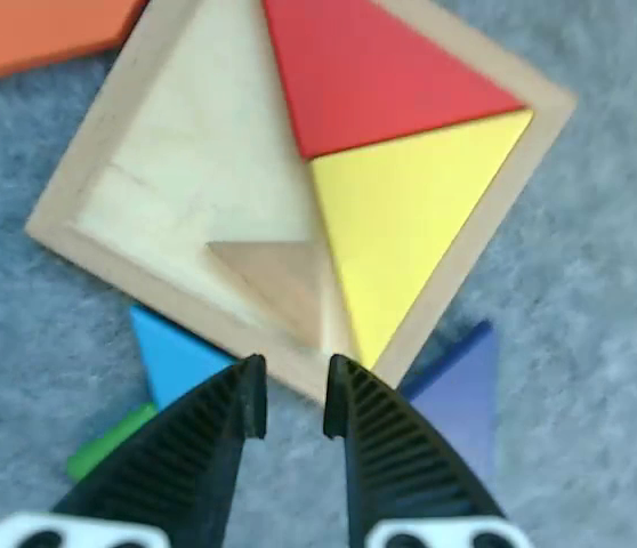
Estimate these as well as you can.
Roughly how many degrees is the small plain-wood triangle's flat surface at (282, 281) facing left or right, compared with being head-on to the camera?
right by 1 degree
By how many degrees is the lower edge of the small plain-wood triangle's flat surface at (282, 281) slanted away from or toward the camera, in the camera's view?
away by 7 degrees
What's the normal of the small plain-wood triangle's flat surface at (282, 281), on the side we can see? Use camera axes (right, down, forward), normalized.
[0.08, 0.10, -0.99]
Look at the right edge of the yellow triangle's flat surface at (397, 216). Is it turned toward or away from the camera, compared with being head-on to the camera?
away
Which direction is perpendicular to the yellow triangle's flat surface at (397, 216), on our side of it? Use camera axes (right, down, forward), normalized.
[0.07, 0.11, -0.99]
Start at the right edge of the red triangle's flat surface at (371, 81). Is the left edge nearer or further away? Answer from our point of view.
nearer
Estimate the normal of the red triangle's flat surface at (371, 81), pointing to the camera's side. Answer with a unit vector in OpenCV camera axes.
[0.08, 0.12, -0.99]
